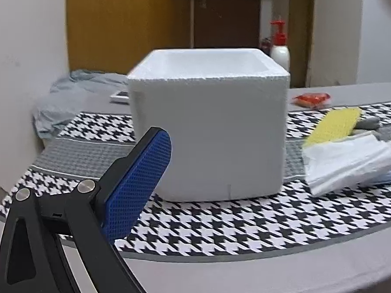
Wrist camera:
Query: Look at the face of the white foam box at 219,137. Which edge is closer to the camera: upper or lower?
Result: The upper edge.
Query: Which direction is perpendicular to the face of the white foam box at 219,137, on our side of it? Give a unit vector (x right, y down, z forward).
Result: (-0.02, 0.50, -0.87)
